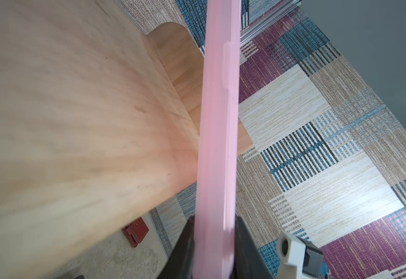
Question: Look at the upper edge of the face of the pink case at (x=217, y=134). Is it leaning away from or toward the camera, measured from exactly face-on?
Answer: Away.

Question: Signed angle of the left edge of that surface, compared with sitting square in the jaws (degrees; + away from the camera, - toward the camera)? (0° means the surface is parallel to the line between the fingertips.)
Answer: 6

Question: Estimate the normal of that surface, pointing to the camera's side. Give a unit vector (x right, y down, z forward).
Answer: x=-0.19, y=-0.16, z=-0.97

